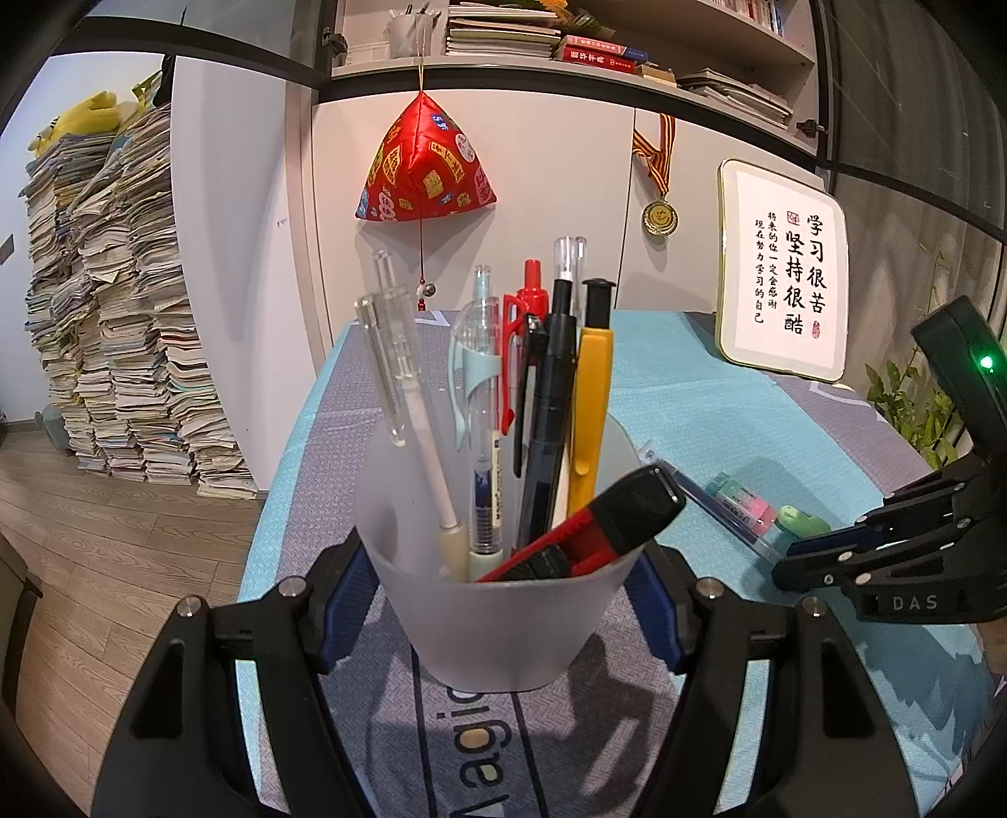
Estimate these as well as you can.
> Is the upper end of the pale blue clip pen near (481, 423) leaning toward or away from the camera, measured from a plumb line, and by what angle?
33° away
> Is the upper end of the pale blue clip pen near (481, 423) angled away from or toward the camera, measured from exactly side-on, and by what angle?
6° toward
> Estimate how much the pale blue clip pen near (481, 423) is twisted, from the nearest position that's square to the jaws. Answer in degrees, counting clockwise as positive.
-2
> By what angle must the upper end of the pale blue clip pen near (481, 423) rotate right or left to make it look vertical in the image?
turn it 2° right
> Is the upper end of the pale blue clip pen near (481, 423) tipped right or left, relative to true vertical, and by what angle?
3° left
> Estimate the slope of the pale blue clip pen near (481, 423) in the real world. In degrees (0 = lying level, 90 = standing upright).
57°
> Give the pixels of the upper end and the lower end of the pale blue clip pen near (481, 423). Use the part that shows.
(476, 266) and (488, 579)
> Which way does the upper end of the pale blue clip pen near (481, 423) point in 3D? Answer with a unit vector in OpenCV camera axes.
x=-0.03, y=-1.00, z=-0.05
